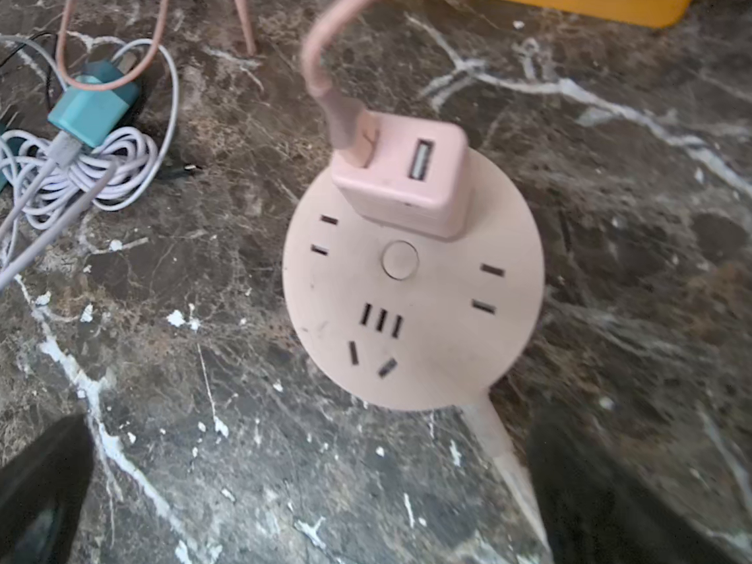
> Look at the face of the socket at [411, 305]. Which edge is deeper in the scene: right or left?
the left edge
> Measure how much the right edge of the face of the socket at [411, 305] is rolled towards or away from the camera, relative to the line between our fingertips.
22 deg towards the camera
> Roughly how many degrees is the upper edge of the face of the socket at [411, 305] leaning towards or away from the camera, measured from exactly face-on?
5 deg away from the camera
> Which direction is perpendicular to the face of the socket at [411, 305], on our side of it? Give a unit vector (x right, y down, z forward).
x=-0.24, y=-0.13, z=-0.96
